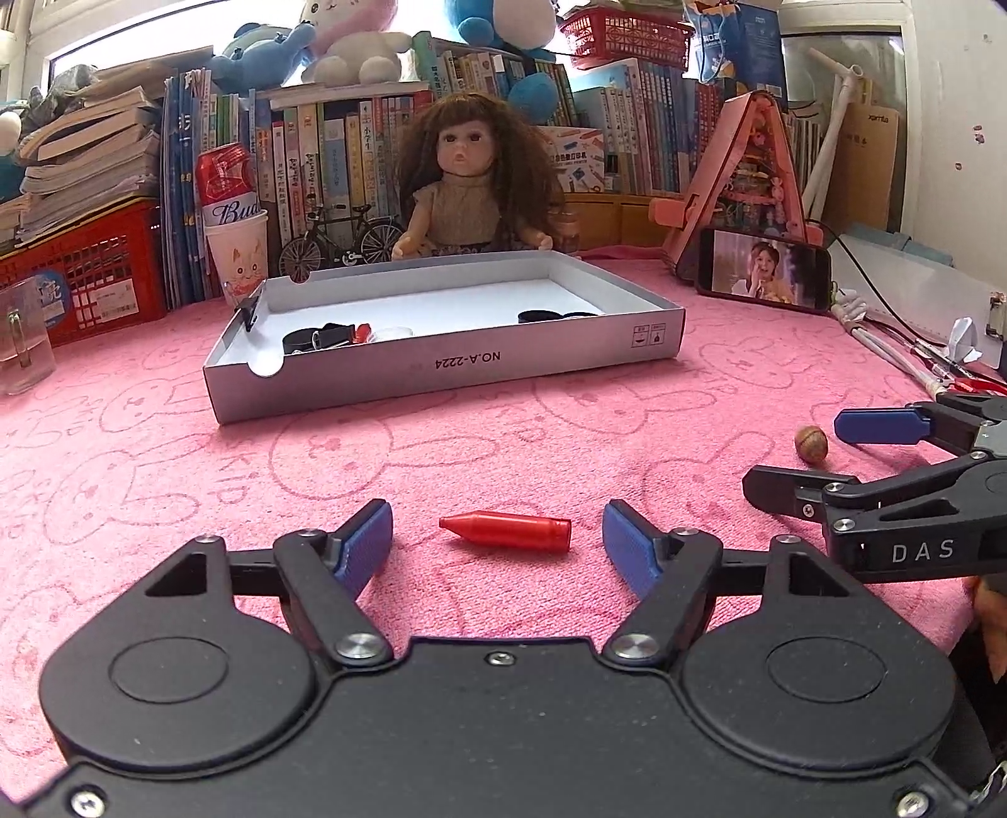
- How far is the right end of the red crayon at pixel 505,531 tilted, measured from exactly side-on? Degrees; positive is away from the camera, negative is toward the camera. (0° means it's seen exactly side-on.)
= -6
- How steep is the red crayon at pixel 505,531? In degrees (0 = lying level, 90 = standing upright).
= 0°
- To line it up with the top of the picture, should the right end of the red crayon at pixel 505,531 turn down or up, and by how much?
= turn it up by 6°
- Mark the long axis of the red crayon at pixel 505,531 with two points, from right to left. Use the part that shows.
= 571,538 and 438,523
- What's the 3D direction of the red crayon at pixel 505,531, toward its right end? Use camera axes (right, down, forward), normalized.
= [0.99, 0.08, -0.14]
